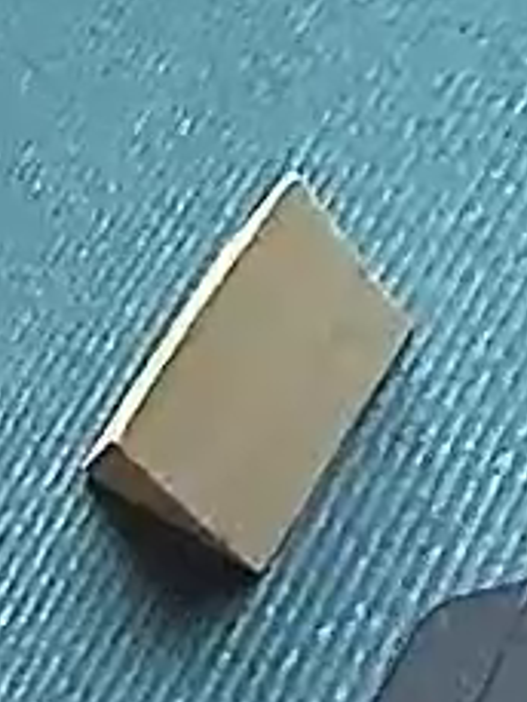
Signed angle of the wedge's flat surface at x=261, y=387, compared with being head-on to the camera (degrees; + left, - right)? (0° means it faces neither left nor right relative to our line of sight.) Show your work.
Normal (right, down, forward): x=0.68, y=0.35, z=-0.65
Result: -47
